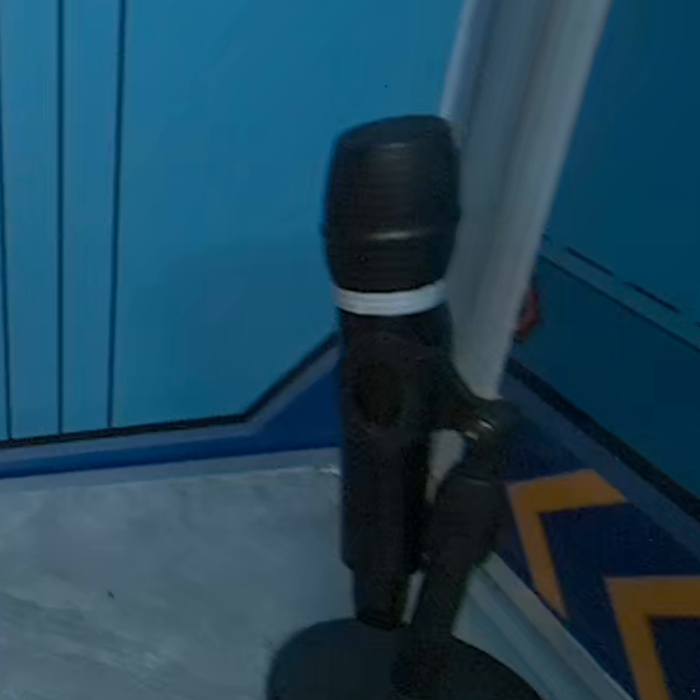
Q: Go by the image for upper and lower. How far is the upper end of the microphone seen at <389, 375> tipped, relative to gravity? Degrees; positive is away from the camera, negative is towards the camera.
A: 2
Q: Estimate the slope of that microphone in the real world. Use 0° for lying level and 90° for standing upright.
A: 82 degrees
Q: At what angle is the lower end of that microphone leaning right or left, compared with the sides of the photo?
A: left by 2 degrees
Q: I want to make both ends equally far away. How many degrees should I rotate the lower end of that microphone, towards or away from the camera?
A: turn it towards the camera by 29 degrees
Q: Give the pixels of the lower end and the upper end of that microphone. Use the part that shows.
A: <380, 627> and <399, 117>
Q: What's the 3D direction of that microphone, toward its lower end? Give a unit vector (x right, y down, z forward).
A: x=0.00, y=0.90, z=0.44
